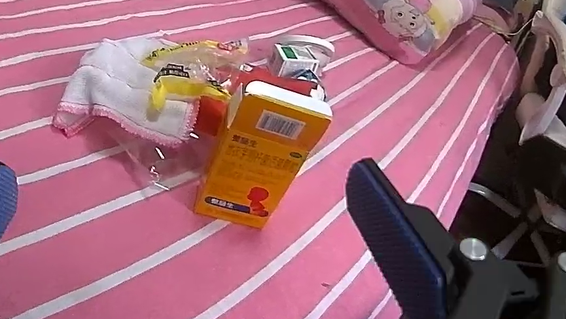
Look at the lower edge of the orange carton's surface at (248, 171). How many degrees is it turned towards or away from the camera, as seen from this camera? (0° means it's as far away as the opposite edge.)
Away from the camera by 45 degrees
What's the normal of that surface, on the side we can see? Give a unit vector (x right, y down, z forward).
(0.00, 0.68, -0.73)
